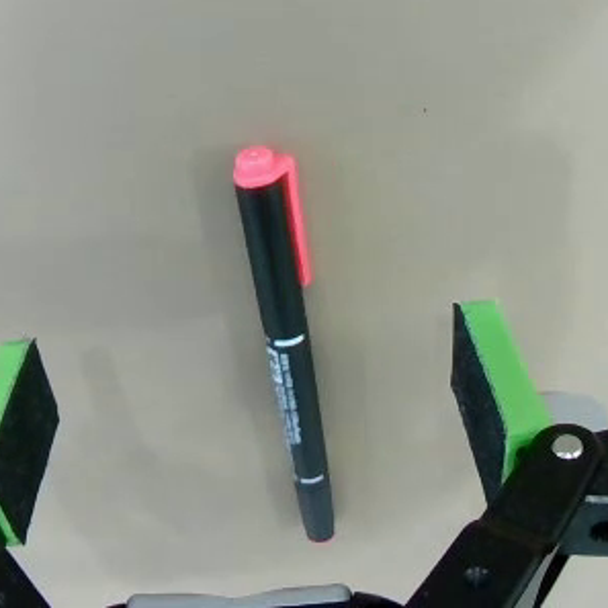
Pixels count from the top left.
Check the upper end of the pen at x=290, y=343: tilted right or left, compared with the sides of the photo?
left
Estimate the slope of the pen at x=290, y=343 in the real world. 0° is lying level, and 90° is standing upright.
0 deg
